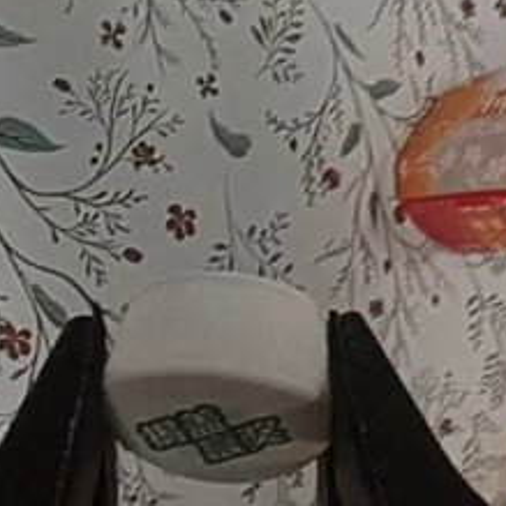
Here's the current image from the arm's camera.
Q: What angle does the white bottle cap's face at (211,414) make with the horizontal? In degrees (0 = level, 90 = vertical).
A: 56°
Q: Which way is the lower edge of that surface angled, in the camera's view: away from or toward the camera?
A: away
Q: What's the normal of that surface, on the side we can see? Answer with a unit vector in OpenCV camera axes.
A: x=0.00, y=0.74, z=-0.68
